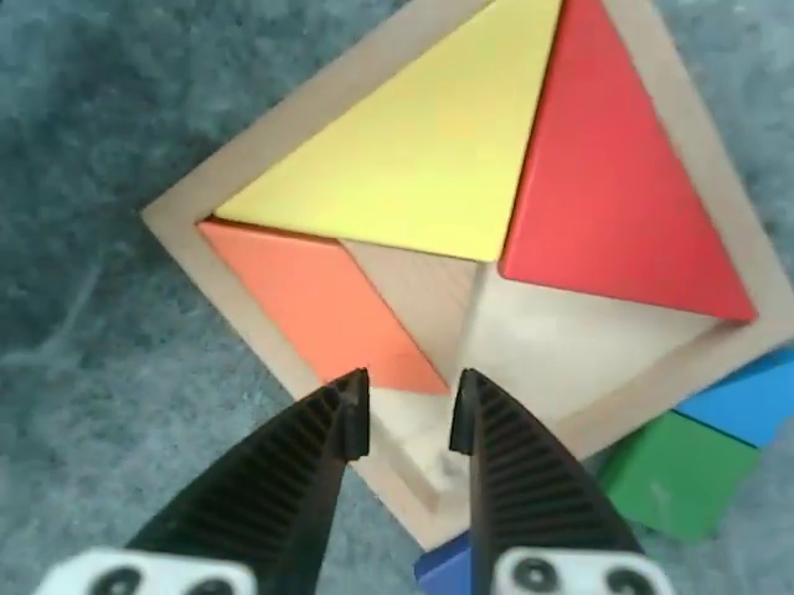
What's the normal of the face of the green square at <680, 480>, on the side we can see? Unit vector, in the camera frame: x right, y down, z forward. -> x=0.07, y=0.28, z=-0.96
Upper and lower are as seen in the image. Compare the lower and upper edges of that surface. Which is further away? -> lower
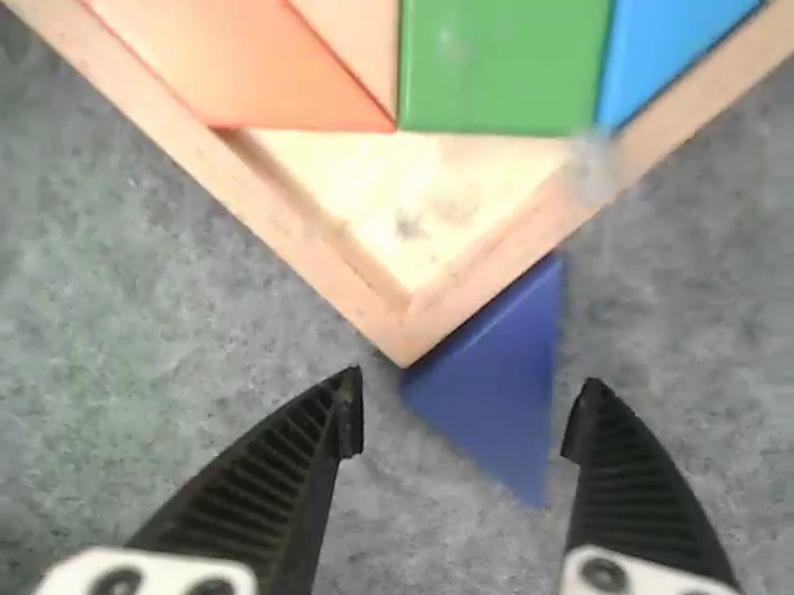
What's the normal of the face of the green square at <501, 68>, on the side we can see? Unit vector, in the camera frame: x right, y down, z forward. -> x=0.03, y=0.39, z=-0.92
